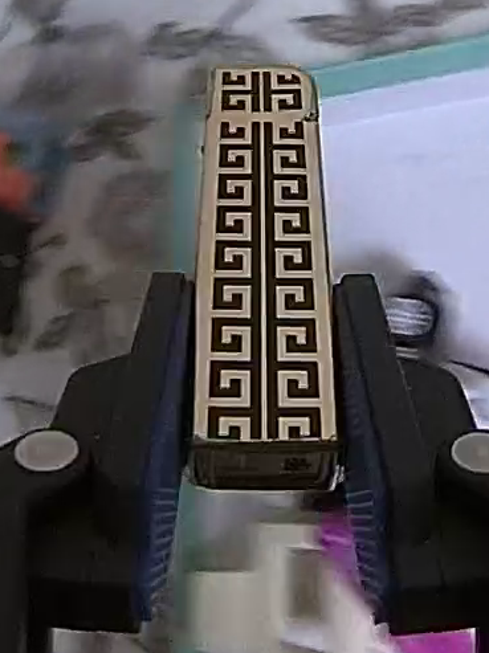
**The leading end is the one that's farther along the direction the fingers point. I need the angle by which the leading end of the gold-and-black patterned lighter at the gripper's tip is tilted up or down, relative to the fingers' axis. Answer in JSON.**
{"direction": "up", "degrees": 23}

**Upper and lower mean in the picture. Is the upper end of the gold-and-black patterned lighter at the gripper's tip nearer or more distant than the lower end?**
more distant

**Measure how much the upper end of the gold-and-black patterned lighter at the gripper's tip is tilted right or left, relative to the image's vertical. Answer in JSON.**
{"direction": "left", "degrees": 1}

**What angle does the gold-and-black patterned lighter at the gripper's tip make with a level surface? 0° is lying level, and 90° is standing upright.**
20°

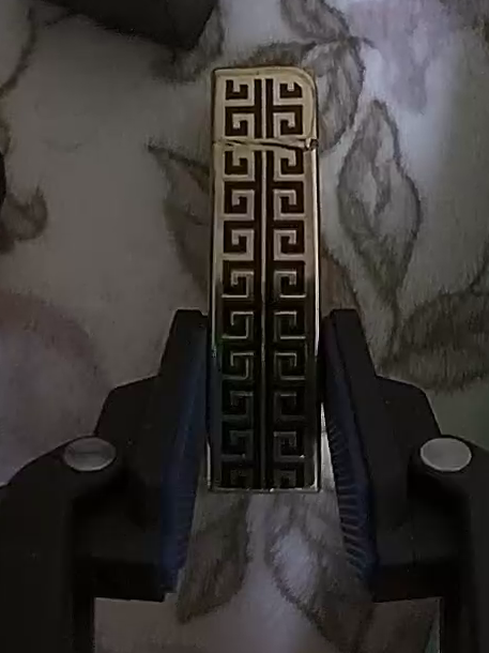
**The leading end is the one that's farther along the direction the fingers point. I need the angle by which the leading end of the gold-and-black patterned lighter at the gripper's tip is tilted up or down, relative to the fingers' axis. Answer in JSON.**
{"direction": "up", "degrees": 61}

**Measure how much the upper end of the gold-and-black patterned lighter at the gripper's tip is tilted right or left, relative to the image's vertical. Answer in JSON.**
{"direction": "left", "degrees": 1}

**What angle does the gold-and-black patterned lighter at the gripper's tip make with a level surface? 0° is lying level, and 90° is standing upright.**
2°

